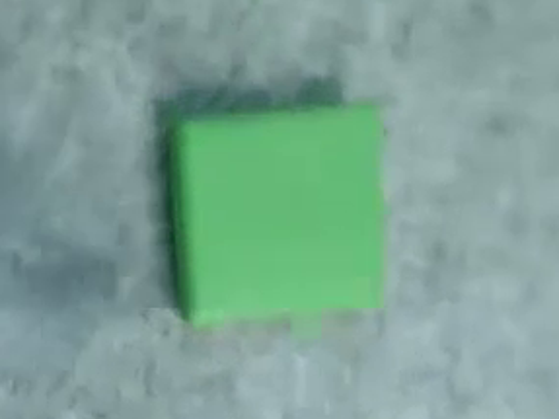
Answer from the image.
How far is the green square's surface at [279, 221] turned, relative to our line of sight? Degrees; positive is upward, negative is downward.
0
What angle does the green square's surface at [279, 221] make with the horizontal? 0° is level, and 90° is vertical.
2 degrees
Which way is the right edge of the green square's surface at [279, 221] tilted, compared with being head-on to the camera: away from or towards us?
Away
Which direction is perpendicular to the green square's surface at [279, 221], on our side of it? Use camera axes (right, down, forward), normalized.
x=0.33, y=-0.01, z=-0.94
